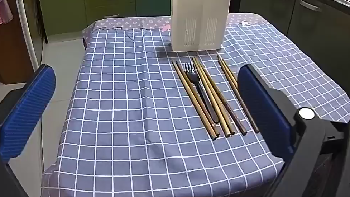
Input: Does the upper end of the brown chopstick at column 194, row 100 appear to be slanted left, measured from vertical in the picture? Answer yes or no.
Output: yes
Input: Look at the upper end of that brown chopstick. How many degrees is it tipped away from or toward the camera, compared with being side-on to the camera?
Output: away by 40°
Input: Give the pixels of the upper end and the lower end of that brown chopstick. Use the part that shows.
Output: column 173, row 61 and column 214, row 139
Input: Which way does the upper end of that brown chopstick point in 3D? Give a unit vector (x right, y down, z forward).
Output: [-0.30, -0.70, 0.65]
